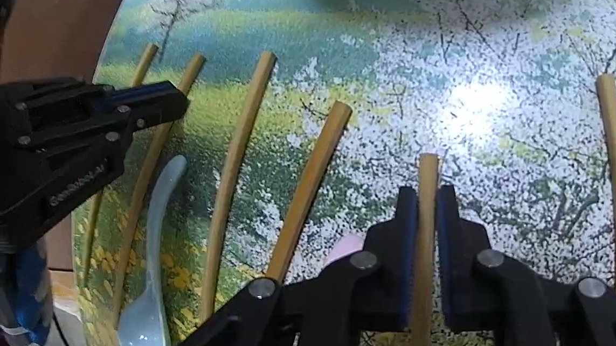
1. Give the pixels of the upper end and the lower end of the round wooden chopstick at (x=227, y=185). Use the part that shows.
(x=270, y=51) and (x=205, y=323)
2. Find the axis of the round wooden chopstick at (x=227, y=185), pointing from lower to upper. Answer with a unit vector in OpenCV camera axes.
(0.28, -0.96, -0.05)
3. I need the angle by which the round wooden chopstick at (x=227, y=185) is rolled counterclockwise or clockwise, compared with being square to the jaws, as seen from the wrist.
clockwise by 16°
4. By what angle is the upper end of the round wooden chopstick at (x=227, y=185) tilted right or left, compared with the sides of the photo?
right by 14°
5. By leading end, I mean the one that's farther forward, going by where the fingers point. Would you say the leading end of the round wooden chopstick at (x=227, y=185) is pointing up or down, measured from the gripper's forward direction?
up
